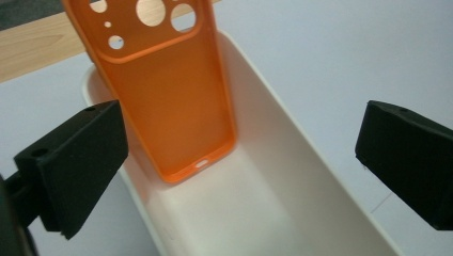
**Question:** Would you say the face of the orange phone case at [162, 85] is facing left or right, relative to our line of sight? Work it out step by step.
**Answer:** Normal (right, down, forward): x=0.49, y=0.49, z=-0.72
Result: Right.

